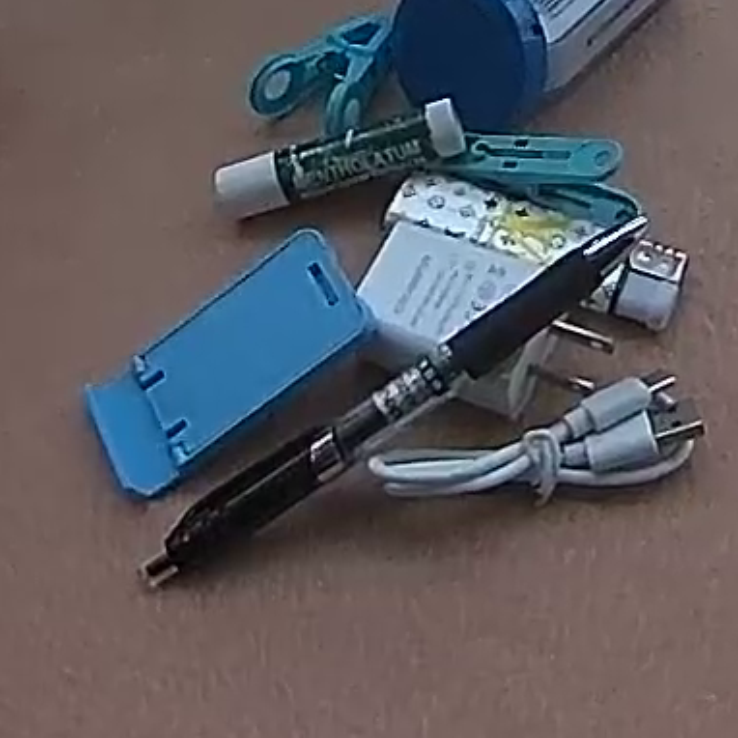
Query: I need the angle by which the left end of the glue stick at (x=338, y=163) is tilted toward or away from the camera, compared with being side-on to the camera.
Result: Away by 11°
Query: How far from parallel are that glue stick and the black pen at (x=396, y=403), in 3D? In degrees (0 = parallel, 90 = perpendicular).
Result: 22°
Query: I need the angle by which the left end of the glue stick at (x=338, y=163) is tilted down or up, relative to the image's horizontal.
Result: Down by 15°
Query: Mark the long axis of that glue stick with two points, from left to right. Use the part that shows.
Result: (x=214, y=194) and (x=462, y=130)
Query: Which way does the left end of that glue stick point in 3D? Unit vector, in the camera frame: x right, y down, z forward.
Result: (-0.95, 0.22, 0.21)
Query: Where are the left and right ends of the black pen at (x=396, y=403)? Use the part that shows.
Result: (x=140, y=570) and (x=645, y=223)
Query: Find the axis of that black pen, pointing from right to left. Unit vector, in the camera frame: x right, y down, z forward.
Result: (-0.81, 0.57, 0.15)
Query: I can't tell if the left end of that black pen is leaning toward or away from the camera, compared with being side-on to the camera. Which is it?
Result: Away
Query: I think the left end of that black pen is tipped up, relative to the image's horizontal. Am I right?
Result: No
